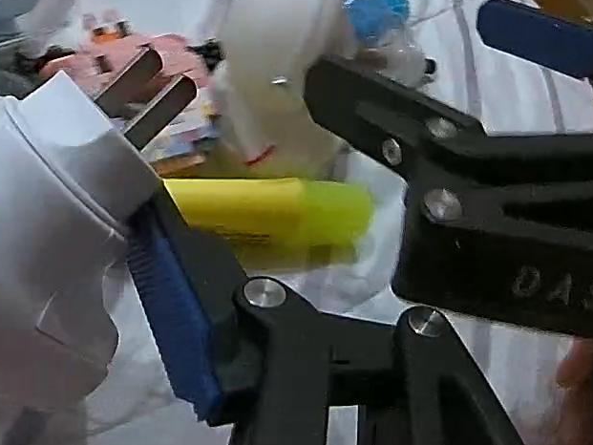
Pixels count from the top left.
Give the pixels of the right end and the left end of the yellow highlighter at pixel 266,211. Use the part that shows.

371,218 and 160,199

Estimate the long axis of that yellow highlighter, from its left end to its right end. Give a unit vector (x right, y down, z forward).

x=0.88, y=0.10, z=0.47

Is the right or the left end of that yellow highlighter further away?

right

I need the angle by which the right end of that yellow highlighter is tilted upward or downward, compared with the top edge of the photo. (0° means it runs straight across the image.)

down by 5°

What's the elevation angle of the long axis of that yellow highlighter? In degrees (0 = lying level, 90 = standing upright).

5°

